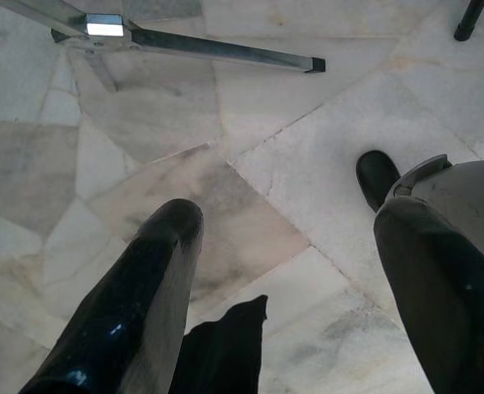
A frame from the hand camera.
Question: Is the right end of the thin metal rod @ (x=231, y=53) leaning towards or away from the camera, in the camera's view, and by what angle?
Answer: away by 43 degrees

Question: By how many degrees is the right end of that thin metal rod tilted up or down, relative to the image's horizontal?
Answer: down by 9 degrees

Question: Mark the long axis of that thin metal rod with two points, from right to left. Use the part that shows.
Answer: (x=324, y=67) and (x=131, y=38)

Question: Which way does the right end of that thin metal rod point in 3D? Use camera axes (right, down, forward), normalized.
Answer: [0.75, -0.18, 0.64]

